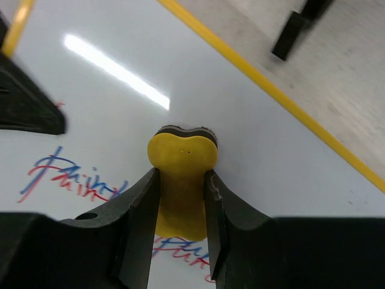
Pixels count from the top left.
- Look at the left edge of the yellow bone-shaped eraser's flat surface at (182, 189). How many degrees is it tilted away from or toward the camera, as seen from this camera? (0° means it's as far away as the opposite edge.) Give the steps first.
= Normal (right, down, forward): [-0.06, 0.33, -0.94]
Result: away from the camera by 7°
